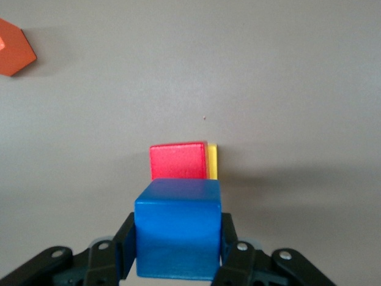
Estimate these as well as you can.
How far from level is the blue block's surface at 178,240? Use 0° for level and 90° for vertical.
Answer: 1°
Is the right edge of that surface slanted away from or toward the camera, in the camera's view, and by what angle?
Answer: toward by 10°
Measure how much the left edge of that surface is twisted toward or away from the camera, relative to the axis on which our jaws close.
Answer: away by 5°
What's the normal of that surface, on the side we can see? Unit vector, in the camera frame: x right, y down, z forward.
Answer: x=-0.11, y=0.03, z=-0.99
